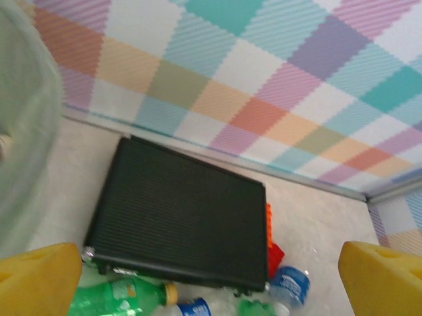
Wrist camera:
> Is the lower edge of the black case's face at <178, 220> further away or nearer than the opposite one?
Nearer
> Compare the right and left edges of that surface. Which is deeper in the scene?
The right edge
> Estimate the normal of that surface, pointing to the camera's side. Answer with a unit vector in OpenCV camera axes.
(0.48, -0.45, -0.75)
